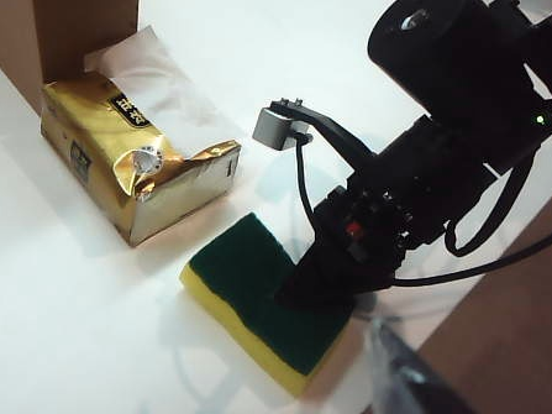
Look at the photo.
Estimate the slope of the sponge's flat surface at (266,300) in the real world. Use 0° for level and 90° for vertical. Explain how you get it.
Normal (right, down, forward): x=0.22, y=-0.60, z=-0.77
Up: x=0.23, y=-0.61, z=-0.76
Result: 1 degree.
